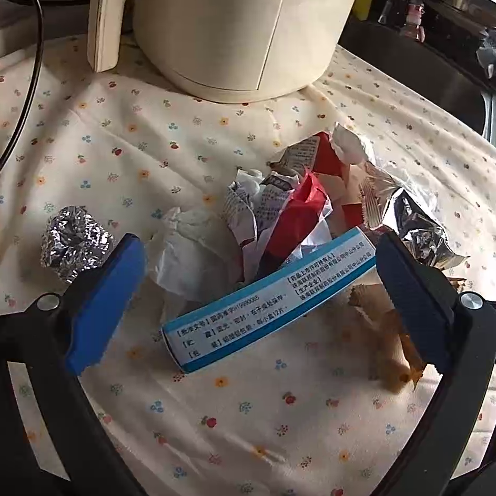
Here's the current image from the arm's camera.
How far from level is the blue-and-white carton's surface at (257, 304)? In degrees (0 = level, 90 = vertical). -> 5°
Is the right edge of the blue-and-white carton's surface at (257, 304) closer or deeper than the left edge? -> deeper
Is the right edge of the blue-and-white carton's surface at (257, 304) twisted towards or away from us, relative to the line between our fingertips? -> away from us
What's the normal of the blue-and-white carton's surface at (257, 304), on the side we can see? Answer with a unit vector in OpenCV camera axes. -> (0.20, -0.36, -0.91)
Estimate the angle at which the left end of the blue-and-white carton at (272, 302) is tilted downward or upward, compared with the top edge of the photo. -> downward by 31°
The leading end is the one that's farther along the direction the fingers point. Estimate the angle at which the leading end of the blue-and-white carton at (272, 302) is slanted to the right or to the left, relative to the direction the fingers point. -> to the right by 57°
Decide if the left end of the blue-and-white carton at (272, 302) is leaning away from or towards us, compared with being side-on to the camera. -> towards us
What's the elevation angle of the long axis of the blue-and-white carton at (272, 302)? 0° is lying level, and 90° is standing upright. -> 4°
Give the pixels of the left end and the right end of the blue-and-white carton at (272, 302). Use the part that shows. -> (170, 355) and (368, 238)
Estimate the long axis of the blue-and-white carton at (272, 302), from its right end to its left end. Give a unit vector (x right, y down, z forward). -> (-0.83, 0.43, -0.35)
